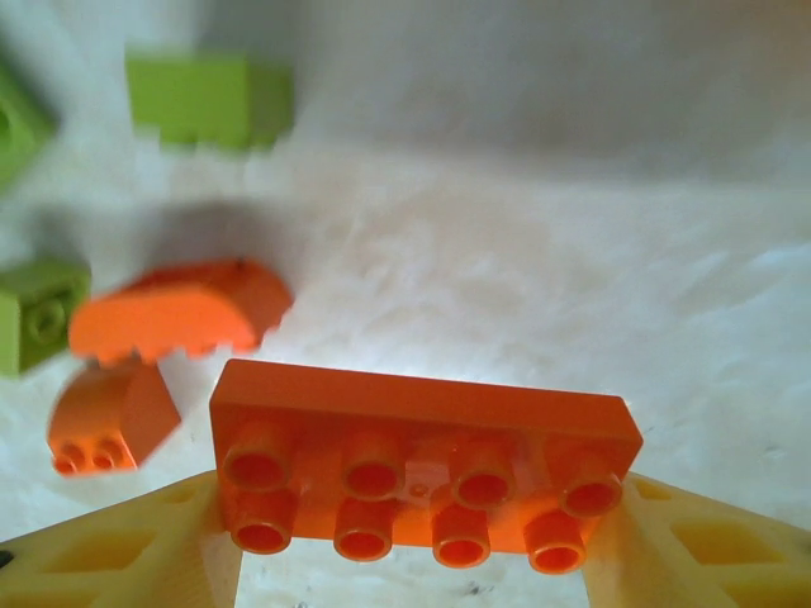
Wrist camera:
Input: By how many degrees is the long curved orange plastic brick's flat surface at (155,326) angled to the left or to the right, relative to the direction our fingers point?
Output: left by 8 degrees
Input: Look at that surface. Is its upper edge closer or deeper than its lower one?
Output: closer
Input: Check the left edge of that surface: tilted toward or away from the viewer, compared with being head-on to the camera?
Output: away
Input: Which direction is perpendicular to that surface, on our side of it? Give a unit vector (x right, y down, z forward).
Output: x=-0.14, y=0.37, z=-0.92
